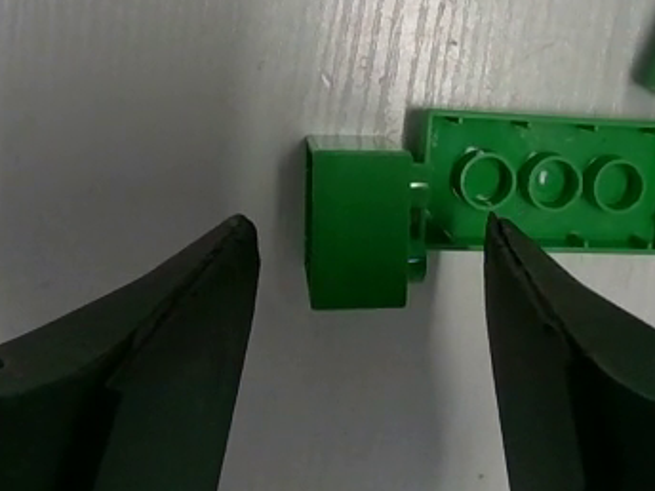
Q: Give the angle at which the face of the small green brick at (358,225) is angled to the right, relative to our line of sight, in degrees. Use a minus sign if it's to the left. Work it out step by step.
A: Normal (right, down, forward): [0.05, 0.24, -0.97]
Result: 5
